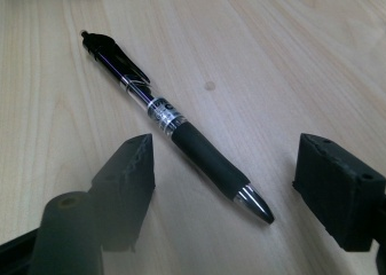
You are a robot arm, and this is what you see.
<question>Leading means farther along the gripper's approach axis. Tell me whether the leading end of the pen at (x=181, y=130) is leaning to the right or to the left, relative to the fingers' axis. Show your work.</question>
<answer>Ends: upper (x=84, y=30); lower (x=271, y=223)
Axis, lower to upper (right, down, forward): x=-0.63, y=-0.65, z=0.43
Fingers: x=0.03, y=-0.30, z=0.95
Result: Left.</answer>
